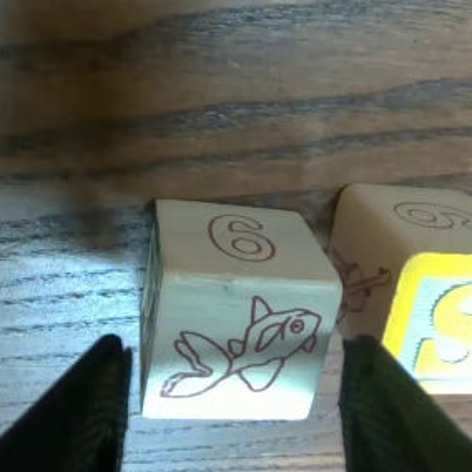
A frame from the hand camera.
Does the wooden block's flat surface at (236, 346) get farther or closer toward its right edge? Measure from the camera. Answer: Farther
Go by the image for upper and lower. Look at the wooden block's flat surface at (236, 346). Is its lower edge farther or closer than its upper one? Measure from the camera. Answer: Farther
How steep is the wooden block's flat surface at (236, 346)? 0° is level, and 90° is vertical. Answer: 5 deg
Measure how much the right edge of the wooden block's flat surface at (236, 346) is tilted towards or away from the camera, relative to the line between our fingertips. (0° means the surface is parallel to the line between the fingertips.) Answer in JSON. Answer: {"direction": "away", "degrees": 7}
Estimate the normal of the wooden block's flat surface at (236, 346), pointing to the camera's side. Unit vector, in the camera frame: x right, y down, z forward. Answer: x=0.12, y=0.39, z=-0.91
